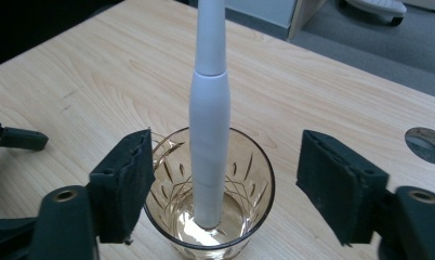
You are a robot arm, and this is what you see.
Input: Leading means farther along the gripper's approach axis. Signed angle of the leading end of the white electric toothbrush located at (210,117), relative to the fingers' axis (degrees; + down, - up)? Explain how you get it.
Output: Ends: lower (208,228); upper (212,0)
Axis, upper to lower (right, down, forward): x=-0.03, y=0.78, z=0.62
Fingers: x=-0.05, y=-0.31, z=0.95
Result: 69
